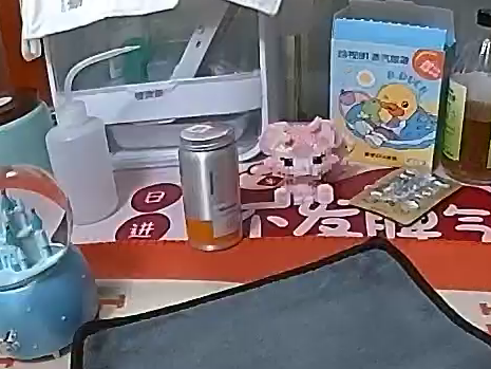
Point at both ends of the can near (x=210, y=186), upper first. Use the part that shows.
(x=204, y=122) and (x=216, y=250)
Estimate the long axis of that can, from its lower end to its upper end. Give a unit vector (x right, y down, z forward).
[-0.07, -0.93, -0.35]
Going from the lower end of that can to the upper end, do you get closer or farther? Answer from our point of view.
Closer
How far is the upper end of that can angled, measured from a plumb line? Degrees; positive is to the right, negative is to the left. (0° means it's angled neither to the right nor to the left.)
1
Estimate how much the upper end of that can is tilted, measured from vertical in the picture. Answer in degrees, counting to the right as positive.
-5
